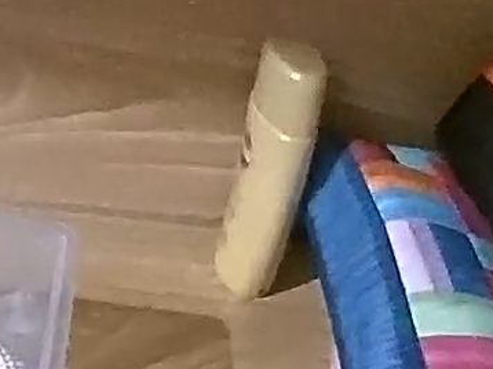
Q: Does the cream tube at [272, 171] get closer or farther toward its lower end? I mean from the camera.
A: Farther
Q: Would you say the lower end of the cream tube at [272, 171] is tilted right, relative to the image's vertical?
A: No
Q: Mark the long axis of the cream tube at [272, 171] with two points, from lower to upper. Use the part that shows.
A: [239, 298] and [296, 42]
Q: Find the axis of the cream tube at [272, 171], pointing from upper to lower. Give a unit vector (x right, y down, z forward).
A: (-0.20, 0.84, 0.51)
